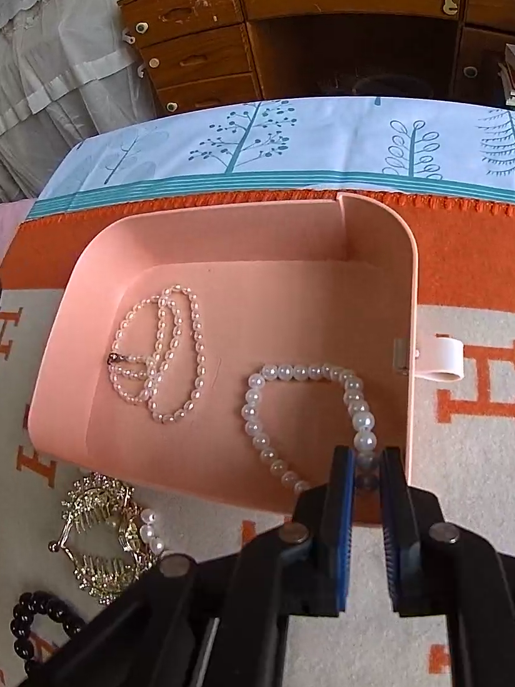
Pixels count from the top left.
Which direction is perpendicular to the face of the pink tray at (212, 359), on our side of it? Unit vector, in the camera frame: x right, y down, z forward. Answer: x=-0.29, y=-0.37, z=-0.88
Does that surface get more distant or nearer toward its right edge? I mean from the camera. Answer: Nearer
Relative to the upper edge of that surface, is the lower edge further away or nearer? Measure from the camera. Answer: Nearer
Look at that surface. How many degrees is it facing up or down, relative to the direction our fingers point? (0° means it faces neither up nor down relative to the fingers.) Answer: Up by 34°
